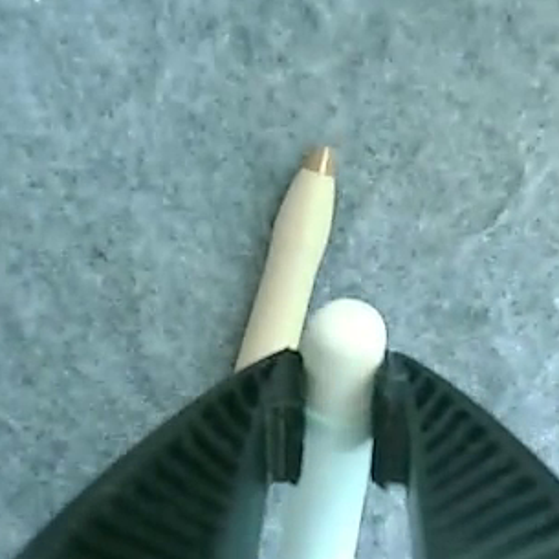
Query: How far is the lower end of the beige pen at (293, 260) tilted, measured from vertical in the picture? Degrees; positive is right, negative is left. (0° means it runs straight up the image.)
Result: -16
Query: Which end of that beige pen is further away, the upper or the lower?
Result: the lower end
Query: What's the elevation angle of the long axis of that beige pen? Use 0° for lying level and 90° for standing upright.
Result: 2 degrees
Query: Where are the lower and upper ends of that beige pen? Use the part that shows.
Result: (260, 376) and (326, 147)
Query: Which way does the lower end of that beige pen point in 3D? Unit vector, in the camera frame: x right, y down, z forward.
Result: (-0.27, 0.95, 0.19)
